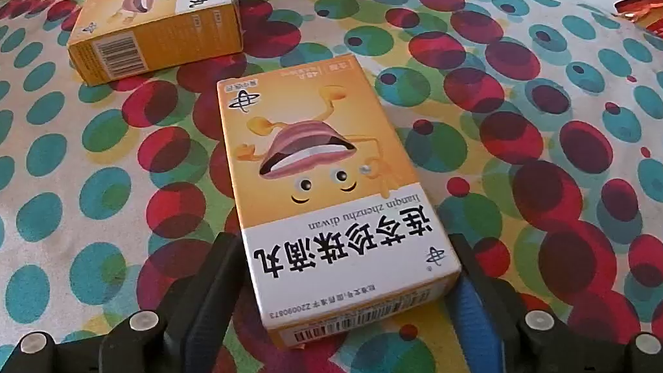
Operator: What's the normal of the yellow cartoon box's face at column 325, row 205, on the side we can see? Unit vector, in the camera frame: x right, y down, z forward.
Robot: (-0.03, -0.53, -0.85)
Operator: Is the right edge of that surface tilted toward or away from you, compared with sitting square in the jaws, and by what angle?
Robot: 1 degree toward
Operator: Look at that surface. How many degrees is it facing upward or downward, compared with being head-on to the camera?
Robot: 29 degrees up
